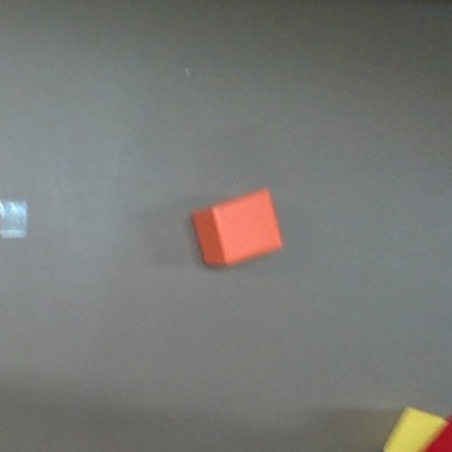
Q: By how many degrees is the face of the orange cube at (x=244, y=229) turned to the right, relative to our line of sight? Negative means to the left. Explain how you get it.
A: Normal (right, down, forward): (0.39, -0.03, -0.92)
Result: 24
